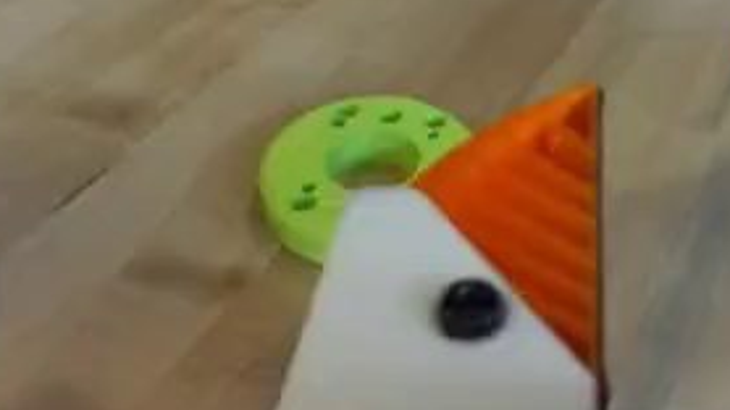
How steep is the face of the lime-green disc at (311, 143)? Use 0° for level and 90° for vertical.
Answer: 3 deg
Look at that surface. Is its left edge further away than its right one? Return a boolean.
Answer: True
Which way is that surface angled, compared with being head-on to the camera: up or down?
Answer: Up
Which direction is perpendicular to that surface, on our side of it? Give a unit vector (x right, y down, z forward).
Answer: (-0.11, -0.69, -0.71)
